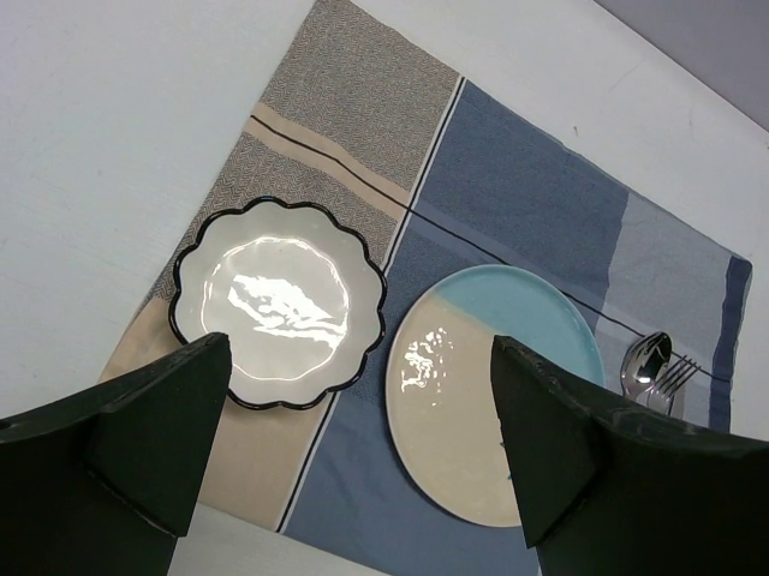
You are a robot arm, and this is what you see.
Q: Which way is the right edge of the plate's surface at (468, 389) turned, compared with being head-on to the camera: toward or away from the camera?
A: away
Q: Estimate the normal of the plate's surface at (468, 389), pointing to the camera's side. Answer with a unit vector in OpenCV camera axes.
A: x=0.34, y=-0.18, z=-0.92
